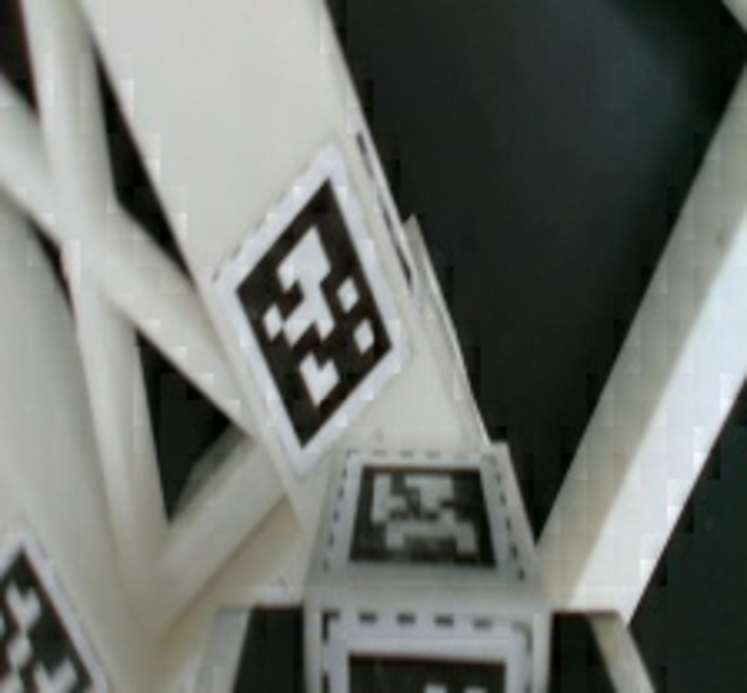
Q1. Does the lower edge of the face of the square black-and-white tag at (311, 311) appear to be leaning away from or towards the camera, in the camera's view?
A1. away from the camera

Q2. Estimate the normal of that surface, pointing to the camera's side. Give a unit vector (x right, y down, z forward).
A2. (-0.03, 0.28, -0.96)

